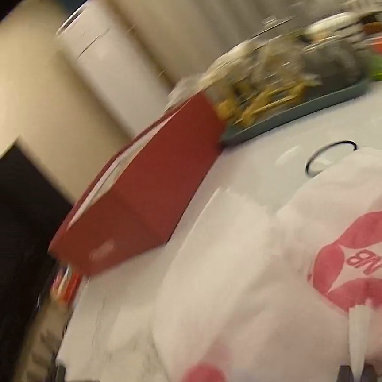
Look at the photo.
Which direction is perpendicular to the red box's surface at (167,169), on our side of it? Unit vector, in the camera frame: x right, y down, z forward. (0.65, -0.28, -0.70)
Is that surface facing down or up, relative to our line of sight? up
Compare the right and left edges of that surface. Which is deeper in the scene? right
